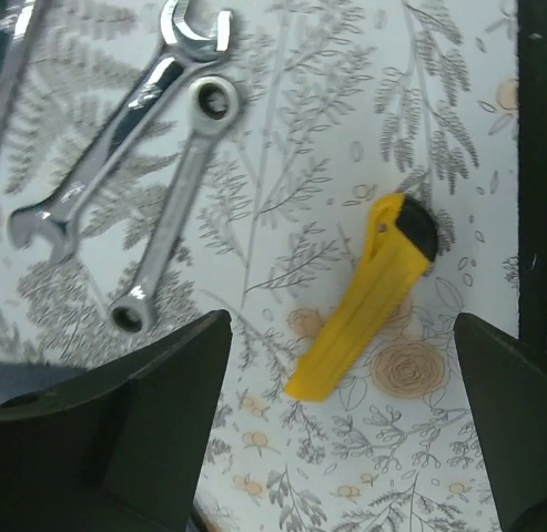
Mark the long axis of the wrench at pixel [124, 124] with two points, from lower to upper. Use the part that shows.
[28, 253] and [220, 0]

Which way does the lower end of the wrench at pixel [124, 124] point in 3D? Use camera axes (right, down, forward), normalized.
[-0.65, 0.59, 0.47]

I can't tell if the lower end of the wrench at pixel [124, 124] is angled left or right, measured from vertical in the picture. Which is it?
left

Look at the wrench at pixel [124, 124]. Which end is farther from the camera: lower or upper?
the lower end

